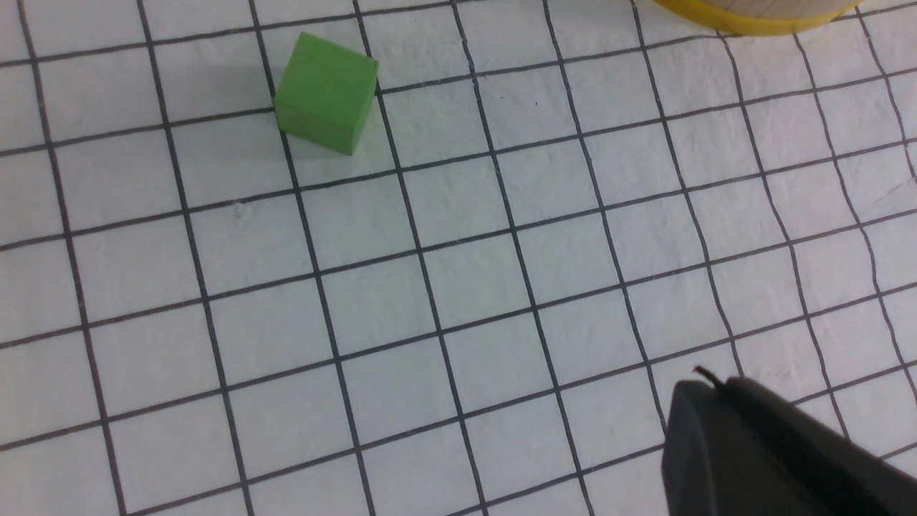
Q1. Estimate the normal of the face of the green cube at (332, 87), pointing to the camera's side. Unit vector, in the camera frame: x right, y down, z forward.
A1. (0.18, -0.15, -0.97)

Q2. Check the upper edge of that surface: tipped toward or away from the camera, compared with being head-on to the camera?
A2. away

